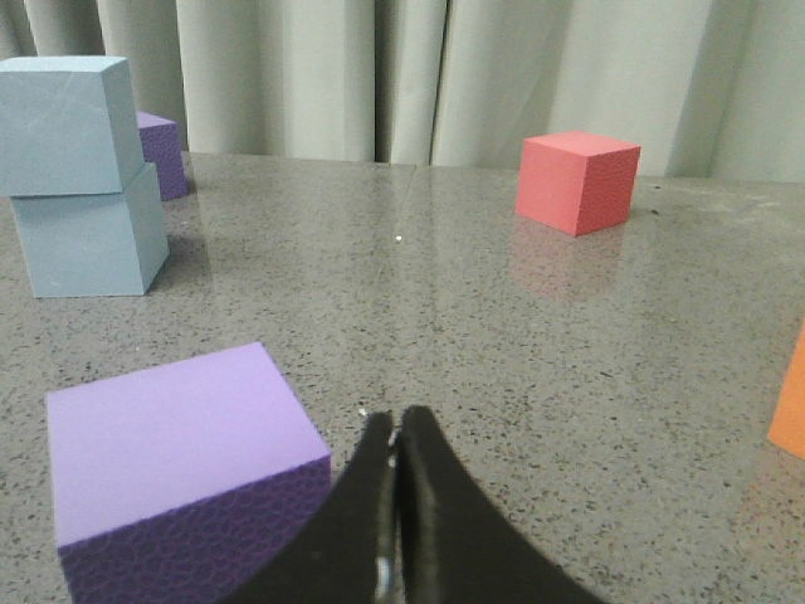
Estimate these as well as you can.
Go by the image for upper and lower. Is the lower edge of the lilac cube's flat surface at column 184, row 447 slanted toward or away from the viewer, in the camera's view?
toward the viewer
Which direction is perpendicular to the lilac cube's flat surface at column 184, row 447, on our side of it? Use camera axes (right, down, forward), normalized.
[0.03, -0.88, -0.47]
